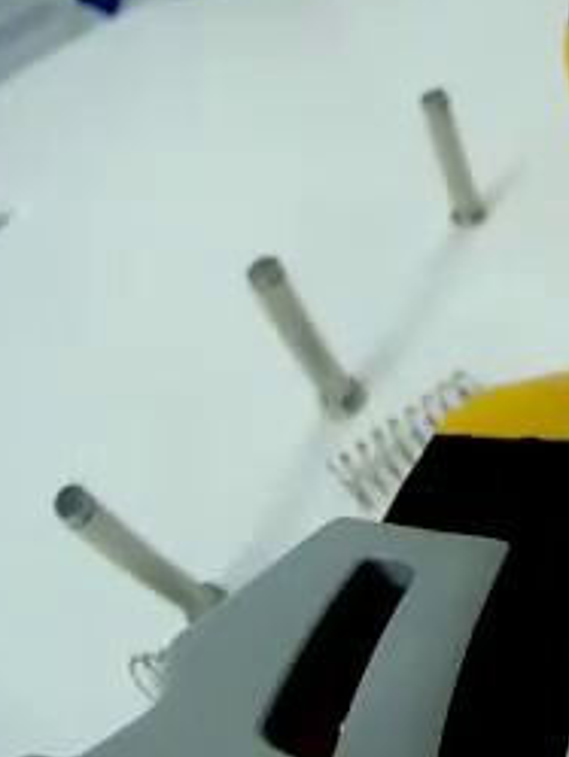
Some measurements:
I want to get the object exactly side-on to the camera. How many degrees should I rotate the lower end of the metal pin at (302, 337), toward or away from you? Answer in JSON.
{"turn": "toward", "degrees": 40}
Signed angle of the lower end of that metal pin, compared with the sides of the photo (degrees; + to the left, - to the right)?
-33
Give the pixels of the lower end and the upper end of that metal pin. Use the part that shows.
(354, 412) and (255, 260)
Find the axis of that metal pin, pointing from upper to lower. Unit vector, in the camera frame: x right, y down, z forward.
(0.44, 0.61, 0.66)
